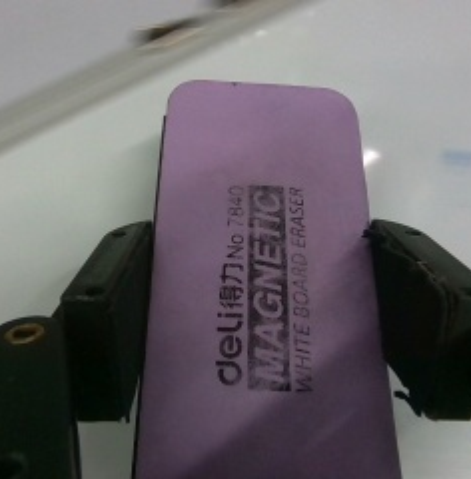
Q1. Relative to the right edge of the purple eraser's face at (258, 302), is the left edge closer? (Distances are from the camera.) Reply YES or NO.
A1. YES

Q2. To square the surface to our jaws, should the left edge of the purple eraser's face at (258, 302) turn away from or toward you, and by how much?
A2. turn it 3° away from me

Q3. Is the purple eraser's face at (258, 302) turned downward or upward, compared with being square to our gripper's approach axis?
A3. up

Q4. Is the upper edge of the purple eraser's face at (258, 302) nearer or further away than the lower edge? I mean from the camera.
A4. further away

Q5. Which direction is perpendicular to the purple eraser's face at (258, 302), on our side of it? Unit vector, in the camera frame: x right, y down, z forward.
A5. [0.09, -0.39, -0.91]

